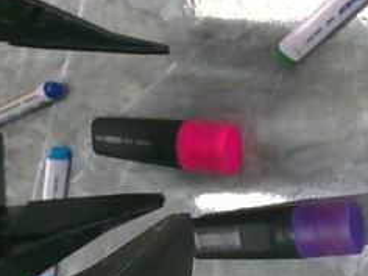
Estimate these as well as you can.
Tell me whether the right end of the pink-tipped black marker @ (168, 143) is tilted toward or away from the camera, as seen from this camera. Toward.
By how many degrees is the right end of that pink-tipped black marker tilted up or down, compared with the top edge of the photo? Down by 7 degrees.
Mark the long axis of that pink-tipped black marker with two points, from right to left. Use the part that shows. (242, 153) and (91, 133)
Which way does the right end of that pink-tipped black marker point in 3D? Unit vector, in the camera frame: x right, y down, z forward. x=0.75, y=0.09, z=-0.66
